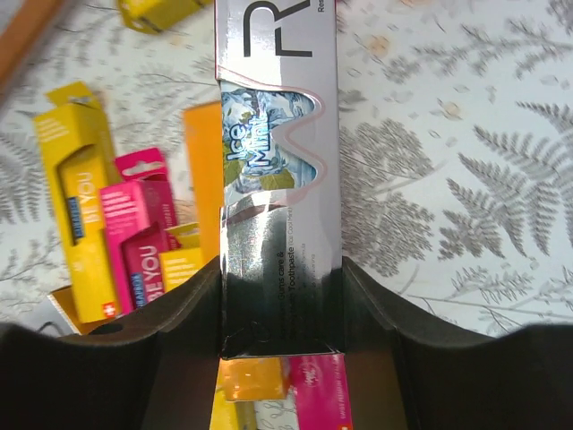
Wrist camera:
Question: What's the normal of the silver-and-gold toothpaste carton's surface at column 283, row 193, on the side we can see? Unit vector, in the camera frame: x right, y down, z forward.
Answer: [0.05, -0.10, -0.99]

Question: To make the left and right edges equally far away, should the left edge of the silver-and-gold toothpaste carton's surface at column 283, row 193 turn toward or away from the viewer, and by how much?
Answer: Turn it away from the viewer by 2°.

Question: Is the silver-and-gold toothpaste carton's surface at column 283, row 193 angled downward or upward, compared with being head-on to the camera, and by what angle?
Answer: Upward by 9°.

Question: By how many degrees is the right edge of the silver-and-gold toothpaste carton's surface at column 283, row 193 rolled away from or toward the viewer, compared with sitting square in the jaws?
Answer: Away from the viewer by 3°.

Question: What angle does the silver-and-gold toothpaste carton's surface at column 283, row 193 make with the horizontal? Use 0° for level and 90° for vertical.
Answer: 16°.

